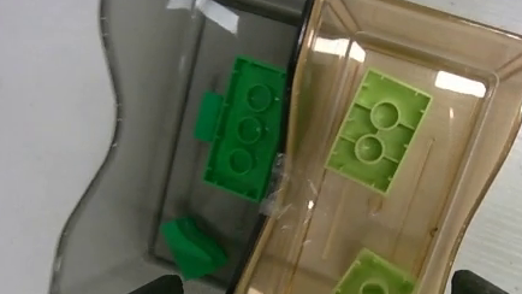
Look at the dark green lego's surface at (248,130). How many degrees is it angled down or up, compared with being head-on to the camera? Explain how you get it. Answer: Normal (right, down, forward): (-0.32, 0.00, -0.95)
Result: 2° up.
